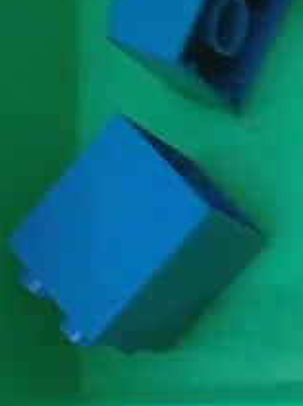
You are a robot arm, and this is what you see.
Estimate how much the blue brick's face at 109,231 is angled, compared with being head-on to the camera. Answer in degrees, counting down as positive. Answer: -14
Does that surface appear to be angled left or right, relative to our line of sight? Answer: Left
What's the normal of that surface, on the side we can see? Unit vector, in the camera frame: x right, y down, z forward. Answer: (-0.51, -0.23, -0.83)
